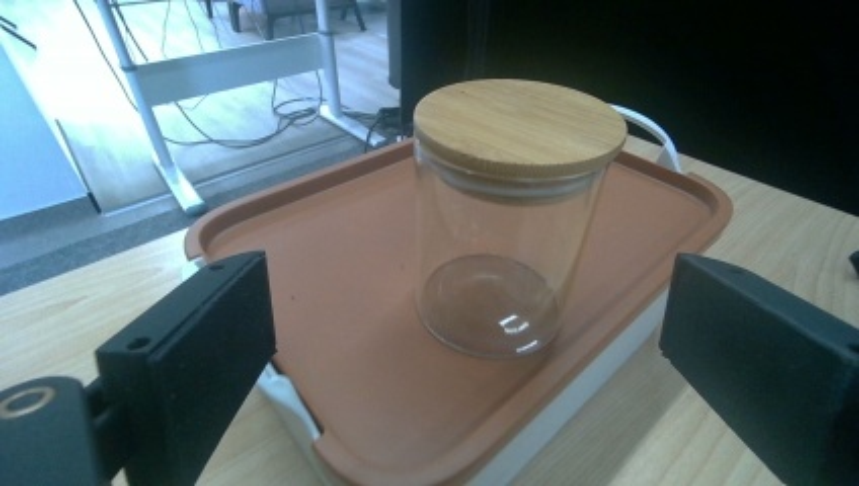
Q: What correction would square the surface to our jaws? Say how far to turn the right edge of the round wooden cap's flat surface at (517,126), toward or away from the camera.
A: turn it 1° toward the camera
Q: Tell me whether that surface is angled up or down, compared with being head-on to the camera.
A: up
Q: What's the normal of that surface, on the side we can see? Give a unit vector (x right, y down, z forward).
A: x=0.01, y=-0.78, z=-0.63
